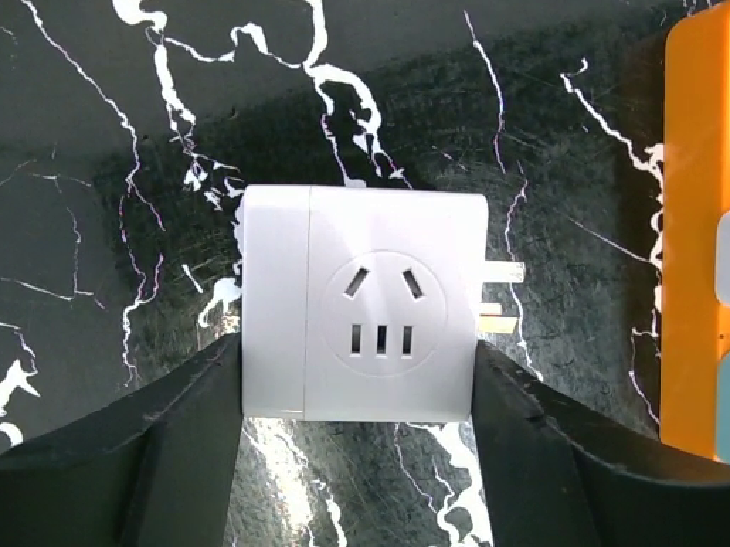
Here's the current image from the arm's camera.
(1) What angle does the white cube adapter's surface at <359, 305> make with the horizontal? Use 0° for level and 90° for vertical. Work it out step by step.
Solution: Normal (right, down, forward): (0.04, 0.15, -0.99)
Up: (0.06, 0.16, -0.99)
Result: 1 degree
